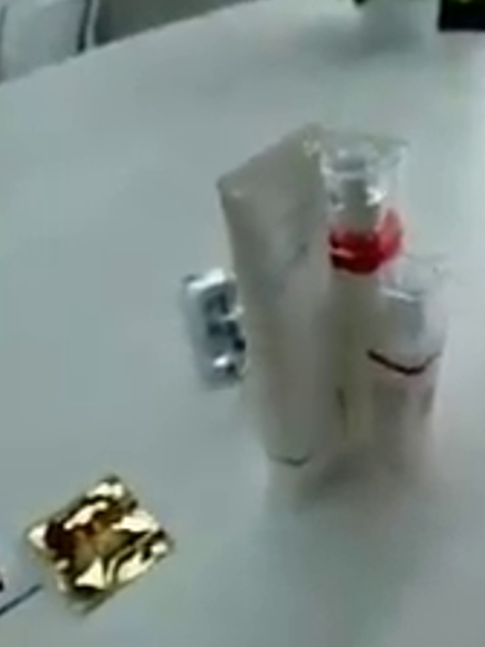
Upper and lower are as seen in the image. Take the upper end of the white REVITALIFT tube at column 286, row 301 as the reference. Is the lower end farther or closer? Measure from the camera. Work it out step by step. Ends: lower column 302, row 470; upper column 269, row 133
Axis, upper to lower (right, down, forward): [0.12, 0.80, 0.58]
Result: farther
